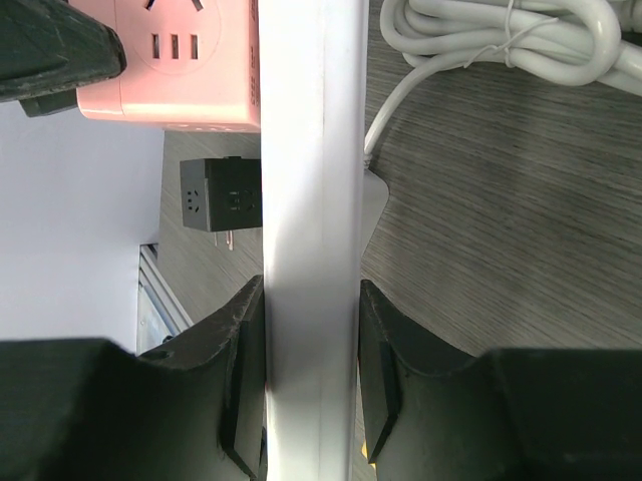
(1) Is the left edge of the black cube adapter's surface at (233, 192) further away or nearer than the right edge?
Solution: nearer
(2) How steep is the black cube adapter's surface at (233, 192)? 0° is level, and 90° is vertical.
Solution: 86 degrees
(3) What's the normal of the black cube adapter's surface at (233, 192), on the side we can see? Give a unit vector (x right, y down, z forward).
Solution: [0.59, 0.11, -0.80]
